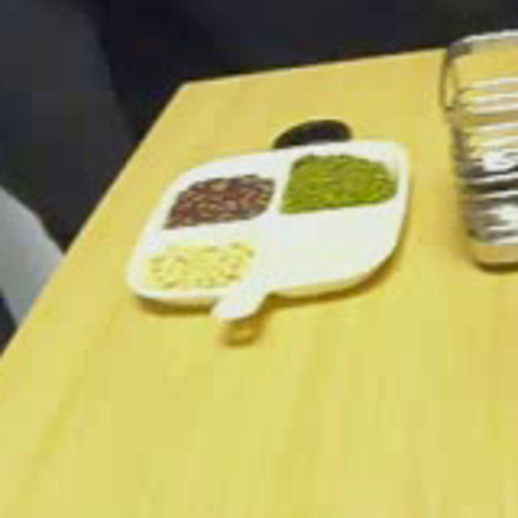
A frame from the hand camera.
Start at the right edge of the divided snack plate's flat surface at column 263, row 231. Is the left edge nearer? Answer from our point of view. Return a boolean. false
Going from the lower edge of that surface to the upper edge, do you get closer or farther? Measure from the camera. farther
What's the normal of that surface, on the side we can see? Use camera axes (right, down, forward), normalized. x=-0.26, y=-0.79, z=-0.56
